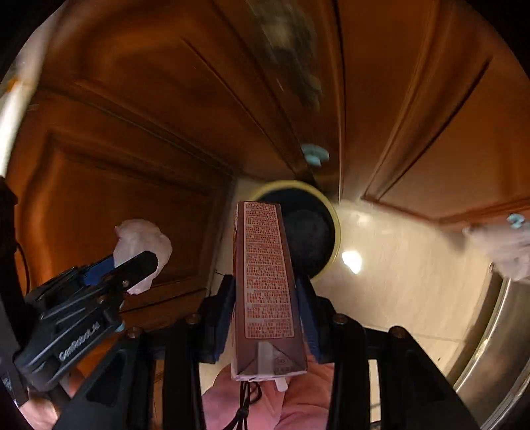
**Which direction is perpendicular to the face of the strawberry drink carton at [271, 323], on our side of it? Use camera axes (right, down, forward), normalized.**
(0.17, -0.78, -0.60)

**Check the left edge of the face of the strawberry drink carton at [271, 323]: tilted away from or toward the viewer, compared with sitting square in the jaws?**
Toward.

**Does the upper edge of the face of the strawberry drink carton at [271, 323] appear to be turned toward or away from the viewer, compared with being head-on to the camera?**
Away.

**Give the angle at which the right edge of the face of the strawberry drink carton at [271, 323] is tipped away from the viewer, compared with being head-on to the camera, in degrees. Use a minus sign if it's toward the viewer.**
12

